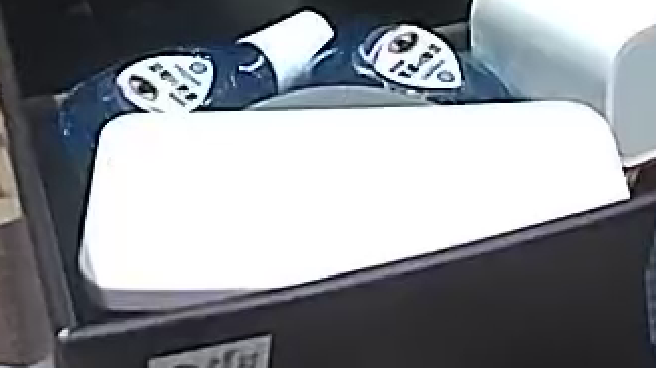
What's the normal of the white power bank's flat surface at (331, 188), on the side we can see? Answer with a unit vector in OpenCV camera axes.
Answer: x=0.03, y=-0.67, z=-0.74
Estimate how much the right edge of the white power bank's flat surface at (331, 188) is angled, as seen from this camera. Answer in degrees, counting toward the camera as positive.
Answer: -3
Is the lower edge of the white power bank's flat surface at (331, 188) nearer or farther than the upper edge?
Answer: nearer
